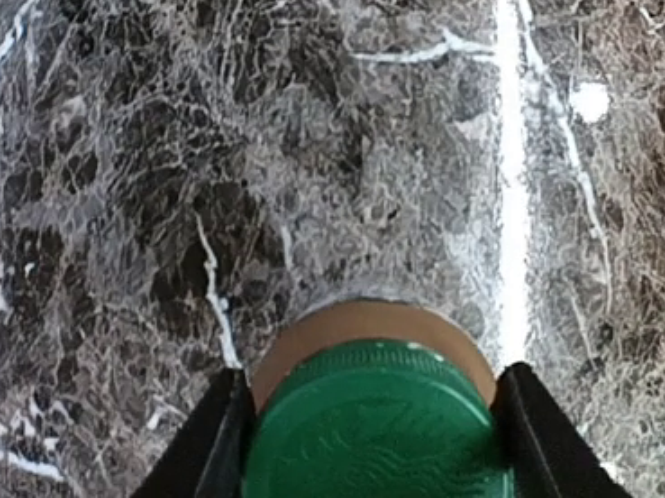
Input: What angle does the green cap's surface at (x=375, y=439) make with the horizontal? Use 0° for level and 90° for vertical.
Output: 9 degrees
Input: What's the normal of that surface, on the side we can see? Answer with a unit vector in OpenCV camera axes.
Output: x=-0.05, y=0.06, z=-1.00
